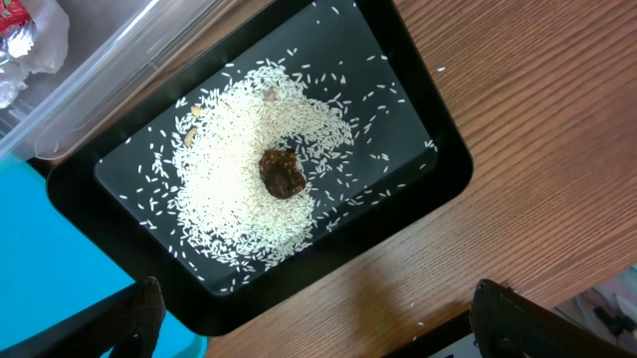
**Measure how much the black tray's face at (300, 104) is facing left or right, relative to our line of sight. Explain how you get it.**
Normal (right, down, forward): [0.09, 0.34, -0.94]
Result: 2 degrees right

